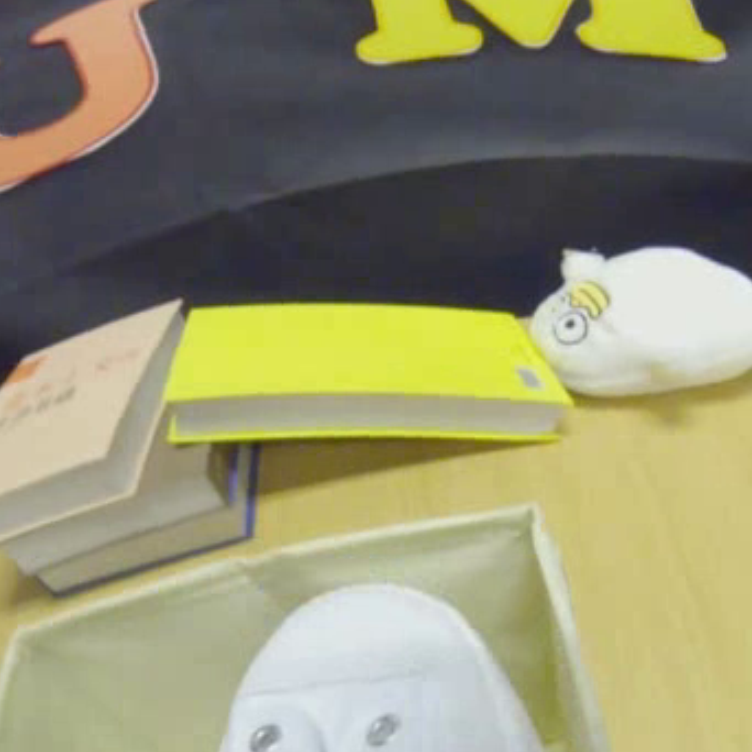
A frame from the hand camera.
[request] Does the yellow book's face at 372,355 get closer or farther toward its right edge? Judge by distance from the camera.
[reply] Farther.
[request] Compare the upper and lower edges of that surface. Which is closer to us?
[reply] Lower.
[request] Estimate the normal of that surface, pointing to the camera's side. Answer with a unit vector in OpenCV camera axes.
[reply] x=0.16, y=-0.86, z=-0.49
